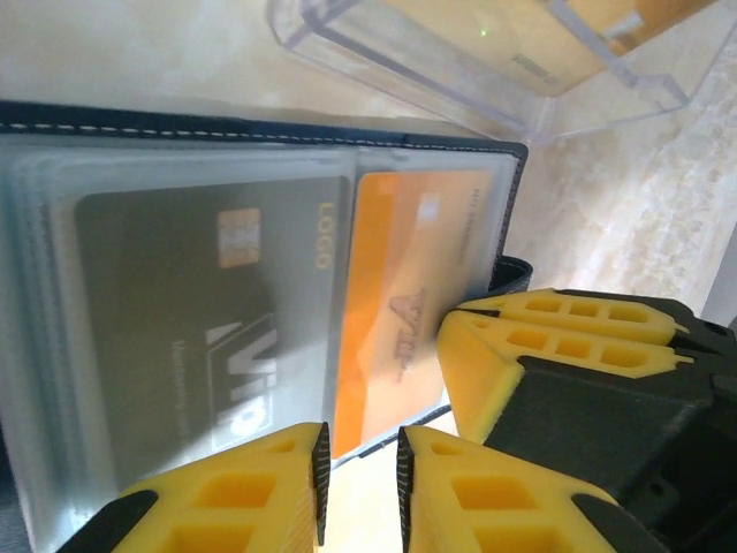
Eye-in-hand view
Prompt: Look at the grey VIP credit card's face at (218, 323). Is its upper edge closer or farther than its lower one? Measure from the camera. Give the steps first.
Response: Normal (right, down, forward): [0.69, 0.29, -0.66]
Result: Closer

